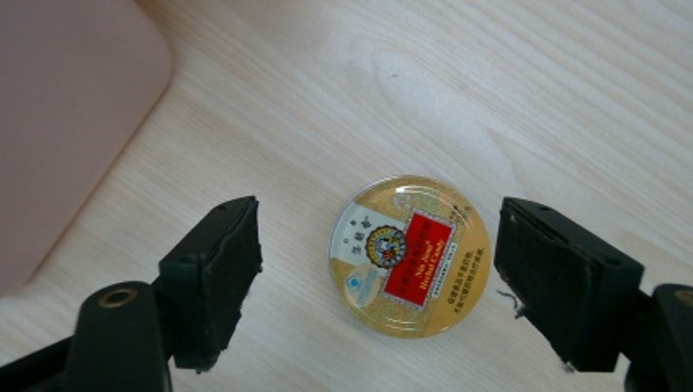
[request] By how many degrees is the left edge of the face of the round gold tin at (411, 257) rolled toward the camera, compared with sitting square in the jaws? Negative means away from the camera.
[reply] 2
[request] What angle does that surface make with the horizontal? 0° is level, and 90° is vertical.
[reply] 1 deg
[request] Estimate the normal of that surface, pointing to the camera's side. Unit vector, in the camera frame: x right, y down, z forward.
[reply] x=0.04, y=-0.04, z=-1.00
